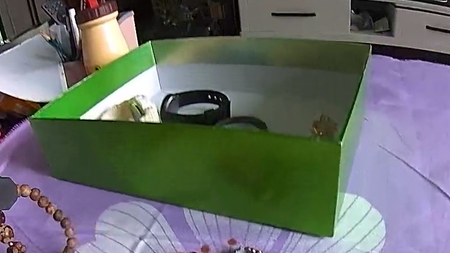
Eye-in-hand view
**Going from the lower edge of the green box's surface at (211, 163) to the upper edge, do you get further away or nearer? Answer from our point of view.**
Nearer.

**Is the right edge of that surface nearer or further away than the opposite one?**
Nearer.

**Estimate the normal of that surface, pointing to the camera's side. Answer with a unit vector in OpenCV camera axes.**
(-0.41, 0.50, -0.76)

